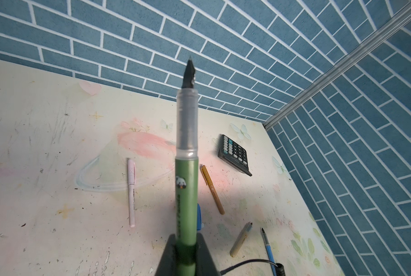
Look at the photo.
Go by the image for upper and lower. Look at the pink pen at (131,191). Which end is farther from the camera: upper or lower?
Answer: Upper
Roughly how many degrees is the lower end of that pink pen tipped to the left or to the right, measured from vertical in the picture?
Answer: Right by 1°
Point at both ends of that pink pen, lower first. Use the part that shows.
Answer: (132,227) and (131,159)
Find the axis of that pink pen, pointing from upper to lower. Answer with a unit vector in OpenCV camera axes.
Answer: x=0.24, y=0.83, z=-0.50
